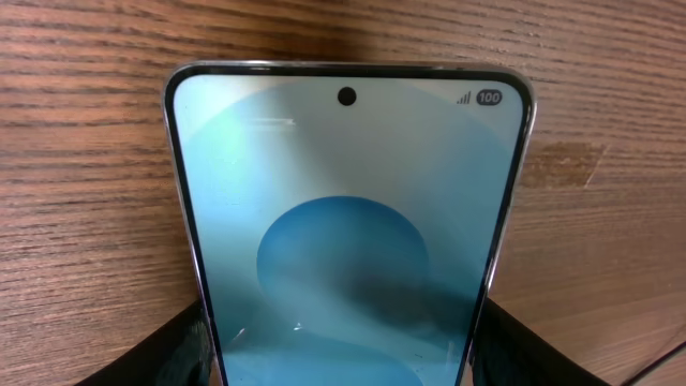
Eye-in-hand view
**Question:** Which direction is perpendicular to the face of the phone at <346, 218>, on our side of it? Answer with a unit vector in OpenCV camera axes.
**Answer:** (0.05, 0.41, -0.91)

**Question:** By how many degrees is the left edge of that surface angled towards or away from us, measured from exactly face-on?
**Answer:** Towards by 4°

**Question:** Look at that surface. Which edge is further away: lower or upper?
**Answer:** Lower

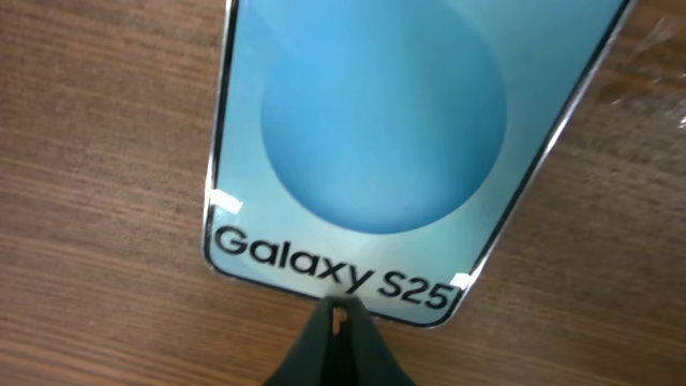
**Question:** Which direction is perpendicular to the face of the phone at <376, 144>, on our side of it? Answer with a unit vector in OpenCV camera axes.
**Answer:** (-0.07, 0.41, -0.91)

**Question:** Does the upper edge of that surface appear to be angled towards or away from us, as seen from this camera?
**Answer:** Towards

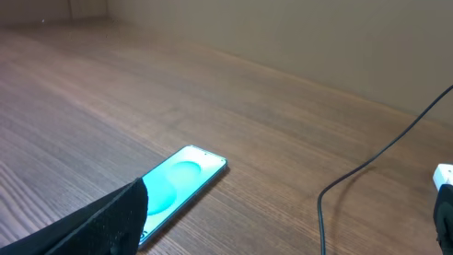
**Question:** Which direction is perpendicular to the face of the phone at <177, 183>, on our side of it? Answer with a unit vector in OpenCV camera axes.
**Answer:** (0.00, -0.85, -0.52)

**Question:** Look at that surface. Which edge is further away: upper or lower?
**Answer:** Upper

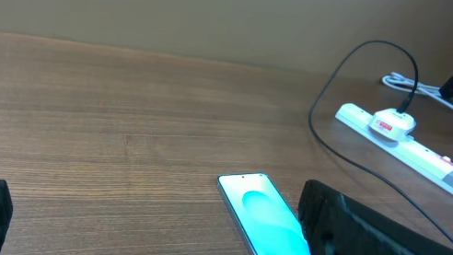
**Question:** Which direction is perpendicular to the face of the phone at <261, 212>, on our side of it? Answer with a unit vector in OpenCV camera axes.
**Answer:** (0.30, -0.78, -0.55)

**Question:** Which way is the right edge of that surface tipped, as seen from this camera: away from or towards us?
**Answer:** Away

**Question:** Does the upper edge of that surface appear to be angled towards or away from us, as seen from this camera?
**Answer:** Away

